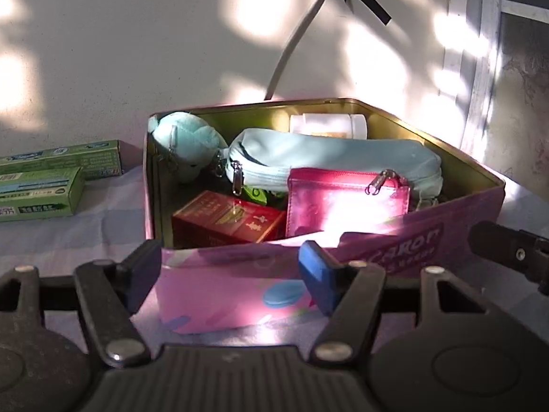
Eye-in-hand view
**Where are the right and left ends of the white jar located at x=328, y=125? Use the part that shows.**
x=367, y=127 and x=289, y=123

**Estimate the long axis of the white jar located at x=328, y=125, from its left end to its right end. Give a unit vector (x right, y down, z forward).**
x=1.00, y=0.05, z=-0.03

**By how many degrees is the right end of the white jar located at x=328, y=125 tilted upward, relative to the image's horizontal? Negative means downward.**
-3

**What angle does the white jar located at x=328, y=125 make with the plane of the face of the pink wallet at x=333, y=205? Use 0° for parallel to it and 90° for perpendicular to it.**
19°

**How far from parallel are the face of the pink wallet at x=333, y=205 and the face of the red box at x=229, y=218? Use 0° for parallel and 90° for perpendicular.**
79°

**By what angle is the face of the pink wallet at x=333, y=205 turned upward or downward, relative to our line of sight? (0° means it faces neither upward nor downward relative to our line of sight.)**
19° down

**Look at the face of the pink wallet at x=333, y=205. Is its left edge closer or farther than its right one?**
Farther

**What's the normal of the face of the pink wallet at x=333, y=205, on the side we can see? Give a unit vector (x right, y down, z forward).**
x=-0.36, y=0.31, z=-0.88

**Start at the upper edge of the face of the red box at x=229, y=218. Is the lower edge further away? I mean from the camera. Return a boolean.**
False

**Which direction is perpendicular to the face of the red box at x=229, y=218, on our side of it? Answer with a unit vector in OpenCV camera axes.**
x=0.04, y=-0.85, z=-0.53

